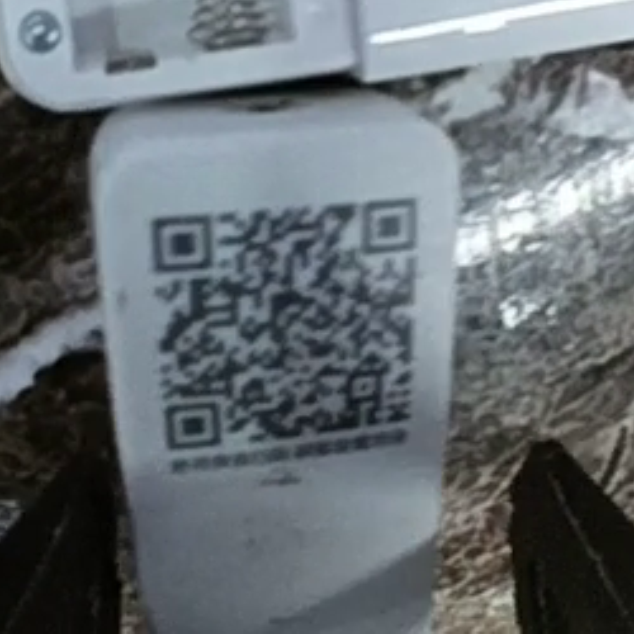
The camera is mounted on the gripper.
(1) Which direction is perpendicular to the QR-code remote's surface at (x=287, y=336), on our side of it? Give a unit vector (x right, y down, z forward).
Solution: [0.22, 0.41, -0.88]
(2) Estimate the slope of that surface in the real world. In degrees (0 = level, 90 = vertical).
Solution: 1°
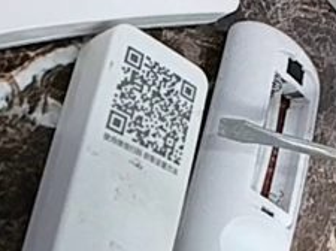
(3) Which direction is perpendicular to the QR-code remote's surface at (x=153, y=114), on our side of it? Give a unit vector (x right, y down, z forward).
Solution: [0.64, -0.18, -0.75]
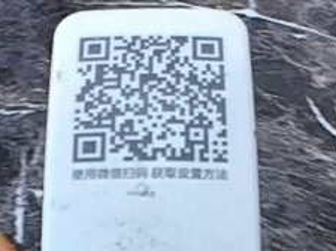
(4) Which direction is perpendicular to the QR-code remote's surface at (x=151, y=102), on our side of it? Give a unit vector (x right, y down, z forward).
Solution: [-0.01, -0.44, -0.90]
